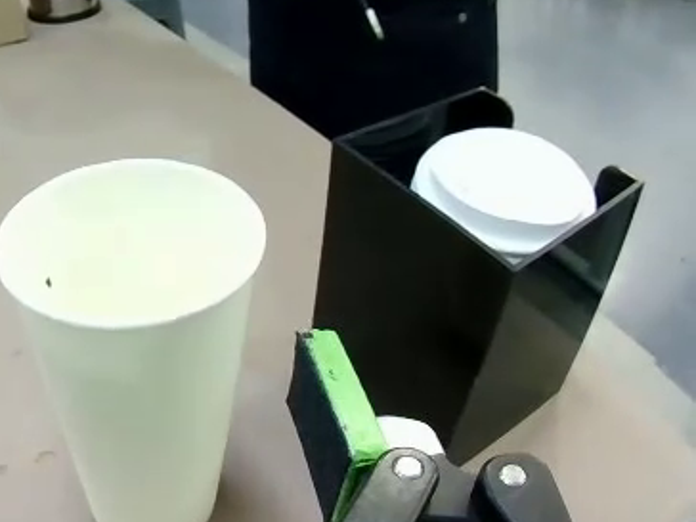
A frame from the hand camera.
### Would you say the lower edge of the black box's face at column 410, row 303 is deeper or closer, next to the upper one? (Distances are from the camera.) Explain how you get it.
Normal (right, down, forward): x=-0.76, y=0.33, z=-0.56
Result: deeper

